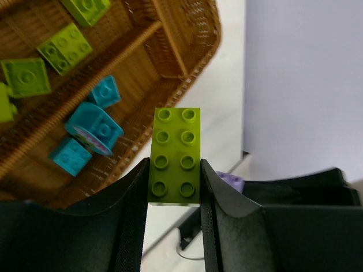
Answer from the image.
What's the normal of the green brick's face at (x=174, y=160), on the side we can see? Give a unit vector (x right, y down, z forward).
x=0.00, y=-0.45, z=-0.89
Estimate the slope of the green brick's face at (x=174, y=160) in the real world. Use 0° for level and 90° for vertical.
65°
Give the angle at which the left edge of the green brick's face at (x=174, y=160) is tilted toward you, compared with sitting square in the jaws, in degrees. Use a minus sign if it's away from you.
1
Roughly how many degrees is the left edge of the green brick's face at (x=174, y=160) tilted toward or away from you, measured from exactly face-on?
away from me by 2°
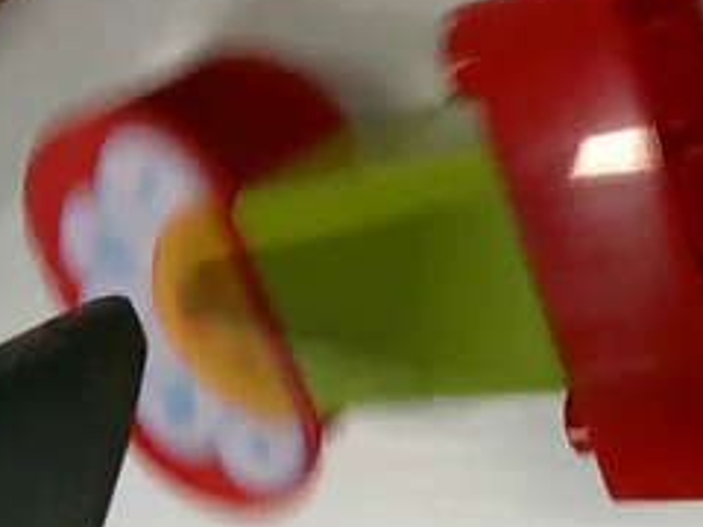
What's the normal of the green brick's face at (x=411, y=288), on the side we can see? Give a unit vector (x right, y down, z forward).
x=-0.50, y=0.41, z=-0.76
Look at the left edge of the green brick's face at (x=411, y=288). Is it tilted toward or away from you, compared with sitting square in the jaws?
away from me
